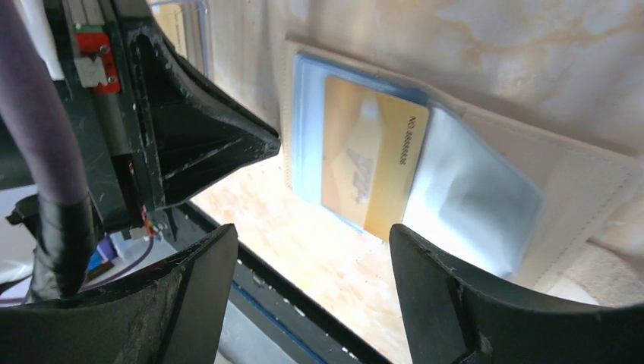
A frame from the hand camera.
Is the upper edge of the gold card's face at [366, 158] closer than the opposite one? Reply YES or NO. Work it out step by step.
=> Normal (right, down, forward): x=-0.61, y=0.47, z=-0.64
Result: YES
